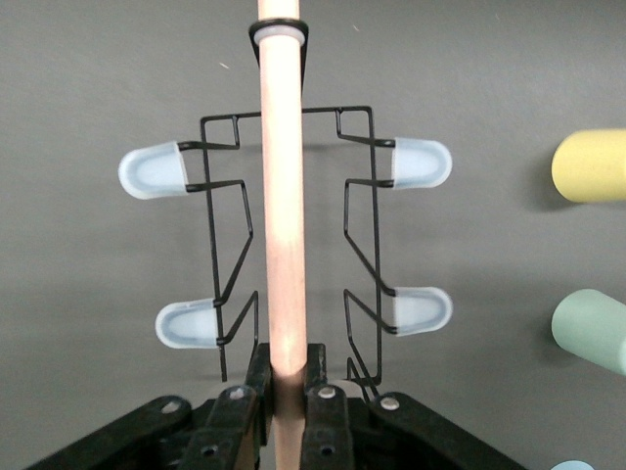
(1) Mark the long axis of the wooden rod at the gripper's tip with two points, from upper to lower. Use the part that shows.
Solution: column 279, row 35 and column 291, row 469
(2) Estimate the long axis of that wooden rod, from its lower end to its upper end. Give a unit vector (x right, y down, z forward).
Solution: x=-0.02, y=-0.99, z=-0.12
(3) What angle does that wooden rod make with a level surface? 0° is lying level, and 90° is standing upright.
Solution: 1°
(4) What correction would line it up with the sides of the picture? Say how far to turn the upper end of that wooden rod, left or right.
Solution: turn it 2° right
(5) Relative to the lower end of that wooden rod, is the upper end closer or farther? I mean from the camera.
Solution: closer
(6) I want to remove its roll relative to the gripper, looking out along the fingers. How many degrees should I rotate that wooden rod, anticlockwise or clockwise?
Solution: 0°
